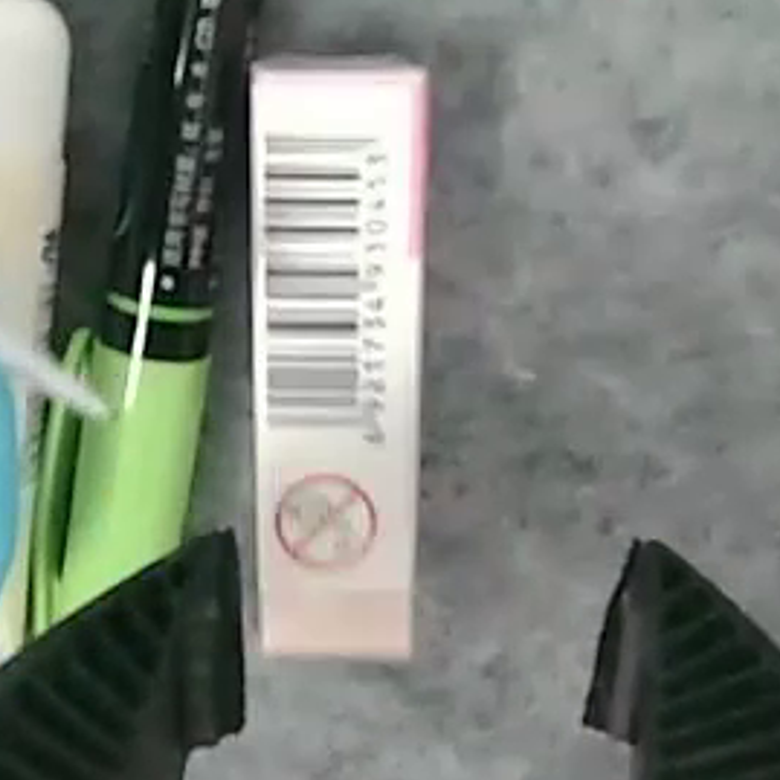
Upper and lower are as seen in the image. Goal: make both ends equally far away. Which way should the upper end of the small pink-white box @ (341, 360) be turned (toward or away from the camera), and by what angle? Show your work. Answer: Ends: upper (342, 59); lower (339, 659)
Axis, lower to upper (right, down, forward): [0.02, -0.95, -0.31]
Result: Turn it 18° away from the camera
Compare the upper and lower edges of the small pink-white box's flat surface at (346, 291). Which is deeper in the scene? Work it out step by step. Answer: Normal (right, down, forward): [0.12, 0.32, -0.94]
Result: The lower edge
